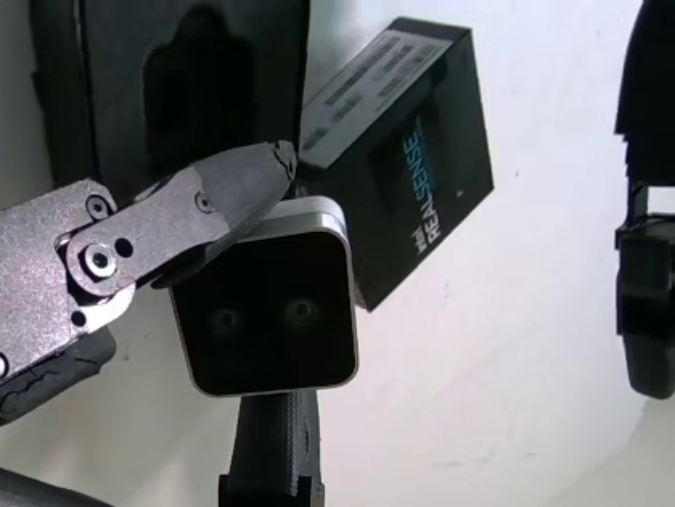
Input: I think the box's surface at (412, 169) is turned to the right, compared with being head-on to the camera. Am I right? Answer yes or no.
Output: yes
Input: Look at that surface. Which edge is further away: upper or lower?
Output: the lower edge
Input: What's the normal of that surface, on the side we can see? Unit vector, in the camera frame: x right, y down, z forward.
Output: [0.66, 0.39, -0.64]
